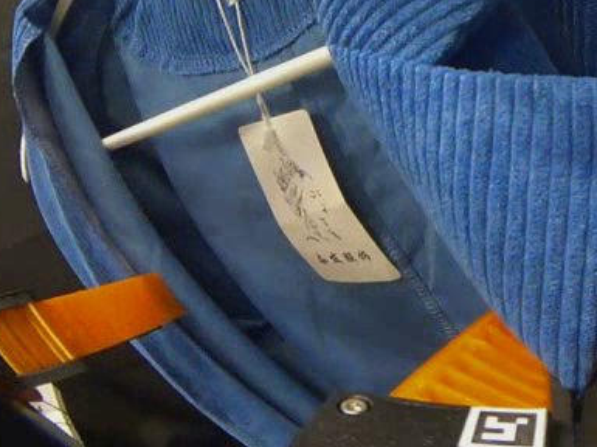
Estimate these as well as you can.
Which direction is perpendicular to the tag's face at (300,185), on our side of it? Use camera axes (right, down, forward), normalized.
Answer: (-0.58, 0.33, -0.75)
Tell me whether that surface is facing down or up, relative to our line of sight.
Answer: Down.
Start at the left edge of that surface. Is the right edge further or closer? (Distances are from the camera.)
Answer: Closer.
